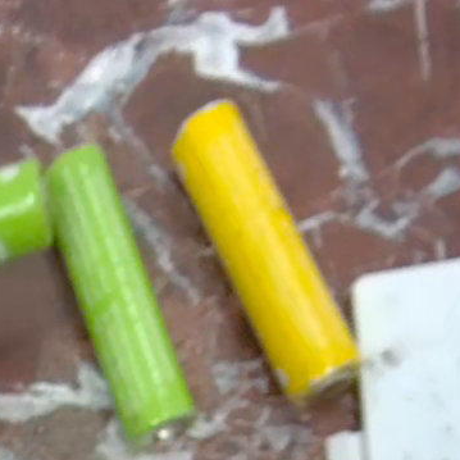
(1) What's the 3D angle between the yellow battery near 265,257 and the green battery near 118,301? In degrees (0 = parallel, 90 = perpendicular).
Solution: 6 degrees
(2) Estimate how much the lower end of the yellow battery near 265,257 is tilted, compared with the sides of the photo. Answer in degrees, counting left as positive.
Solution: -26
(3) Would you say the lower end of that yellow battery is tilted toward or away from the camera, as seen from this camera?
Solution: Toward
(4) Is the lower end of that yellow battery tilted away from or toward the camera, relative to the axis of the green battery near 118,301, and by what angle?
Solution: Away by 3 degrees
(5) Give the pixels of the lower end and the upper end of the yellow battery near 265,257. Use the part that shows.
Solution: 332,391 and 194,114
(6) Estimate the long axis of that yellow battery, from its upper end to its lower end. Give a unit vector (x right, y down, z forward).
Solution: [0.48, 0.78, -0.41]
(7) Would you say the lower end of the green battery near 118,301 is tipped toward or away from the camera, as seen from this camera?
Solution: Toward
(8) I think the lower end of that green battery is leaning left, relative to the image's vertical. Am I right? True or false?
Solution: False
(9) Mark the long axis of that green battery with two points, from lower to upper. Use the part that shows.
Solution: 165,438 and 65,152
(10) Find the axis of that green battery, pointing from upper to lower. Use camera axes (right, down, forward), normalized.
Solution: [0.40, 0.80, -0.45]
